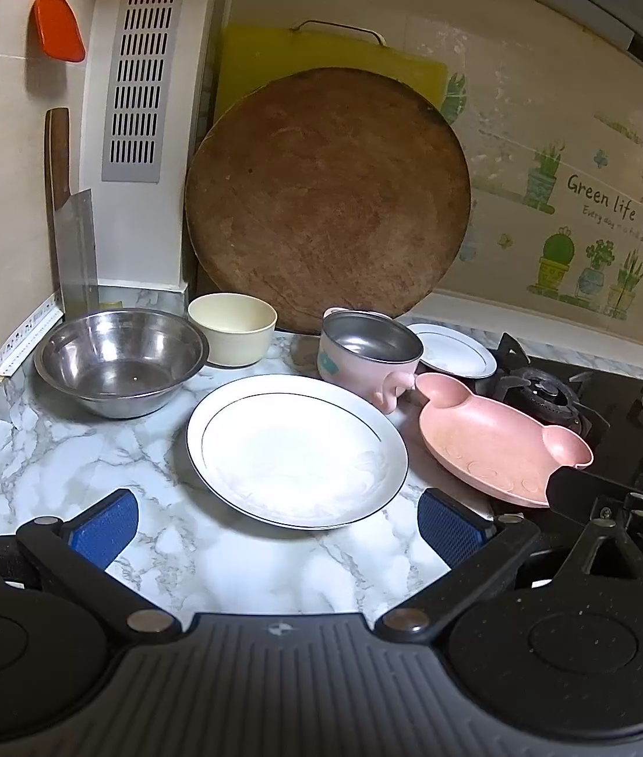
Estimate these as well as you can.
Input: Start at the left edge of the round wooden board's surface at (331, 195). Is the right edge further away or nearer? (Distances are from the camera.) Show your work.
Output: Normal (right, down, forward): x=0.14, y=0.60, z=-0.79
Result: Further away.
